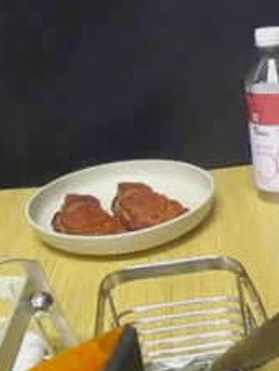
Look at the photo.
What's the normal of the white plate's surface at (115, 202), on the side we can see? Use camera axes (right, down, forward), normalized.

x=-0.18, y=-0.90, z=-0.39

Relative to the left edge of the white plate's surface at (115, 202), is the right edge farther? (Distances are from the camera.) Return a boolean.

false

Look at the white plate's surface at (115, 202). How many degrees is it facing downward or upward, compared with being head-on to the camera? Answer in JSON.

{"direction": "up", "degrees": 65}

